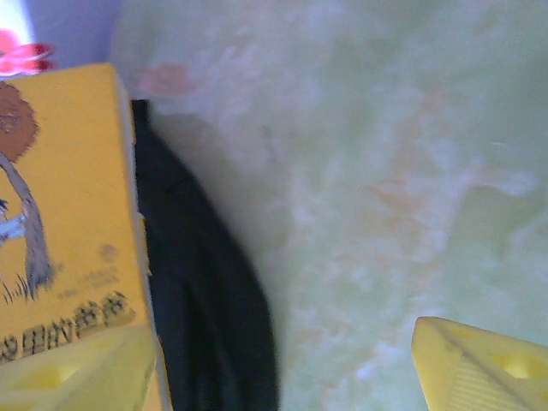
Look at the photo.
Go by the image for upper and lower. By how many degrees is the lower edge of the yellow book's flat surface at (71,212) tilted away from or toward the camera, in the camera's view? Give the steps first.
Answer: Normal (right, down, forward): x=-0.02, y=-0.07, z=-1.00
Result: 3° toward.
